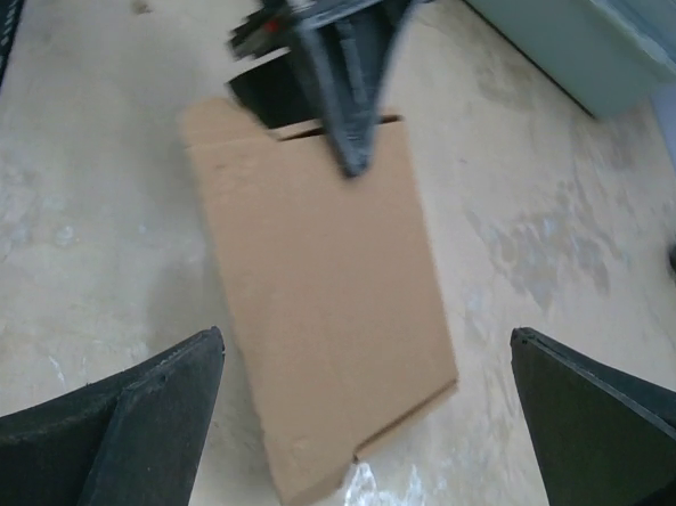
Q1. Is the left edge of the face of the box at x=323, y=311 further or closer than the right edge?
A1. closer

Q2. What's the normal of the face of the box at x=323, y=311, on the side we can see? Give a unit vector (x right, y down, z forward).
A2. (0.58, -0.02, -0.81)

